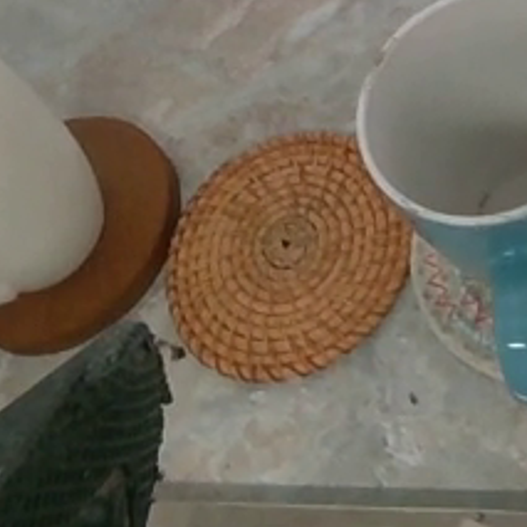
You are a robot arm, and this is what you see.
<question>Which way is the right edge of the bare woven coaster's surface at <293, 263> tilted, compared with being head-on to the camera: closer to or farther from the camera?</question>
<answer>closer</answer>
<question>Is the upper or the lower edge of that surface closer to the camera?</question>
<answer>lower</answer>
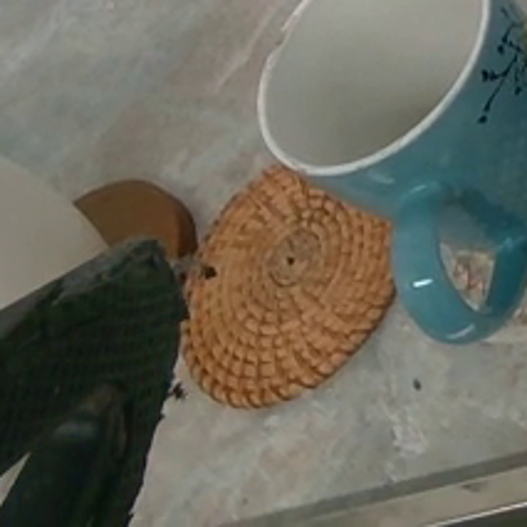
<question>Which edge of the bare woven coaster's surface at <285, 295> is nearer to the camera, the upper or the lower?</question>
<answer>lower</answer>
